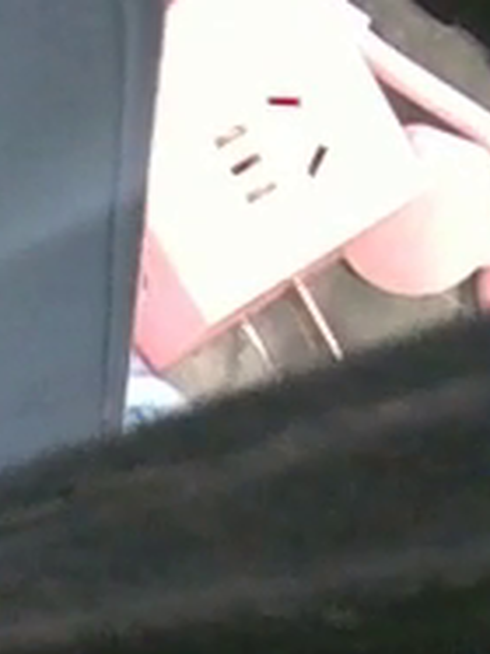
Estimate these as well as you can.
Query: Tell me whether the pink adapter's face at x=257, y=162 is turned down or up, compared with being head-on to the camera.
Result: Up.
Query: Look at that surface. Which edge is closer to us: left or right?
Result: Left.
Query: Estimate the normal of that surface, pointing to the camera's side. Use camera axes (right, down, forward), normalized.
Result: x=0.30, y=-0.23, z=-0.92
